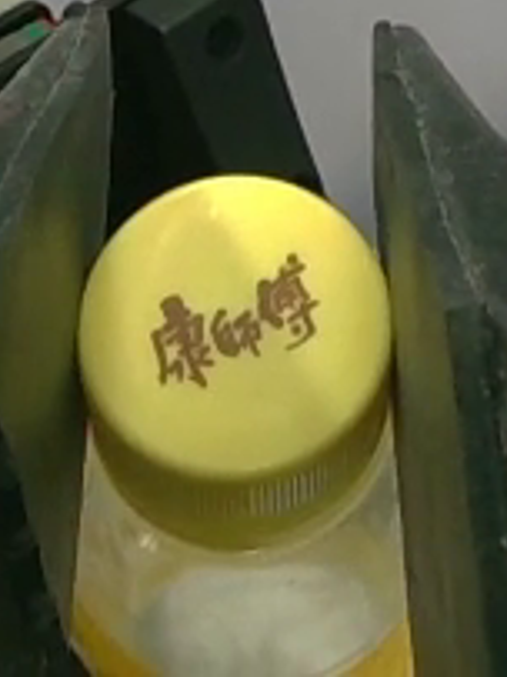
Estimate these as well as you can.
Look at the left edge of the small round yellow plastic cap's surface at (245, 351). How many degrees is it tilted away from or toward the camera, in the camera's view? away by 4°
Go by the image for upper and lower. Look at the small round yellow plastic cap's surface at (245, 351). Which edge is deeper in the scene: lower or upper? upper
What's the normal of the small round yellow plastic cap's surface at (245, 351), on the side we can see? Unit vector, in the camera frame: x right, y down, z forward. x=-0.06, y=-0.32, z=-0.95
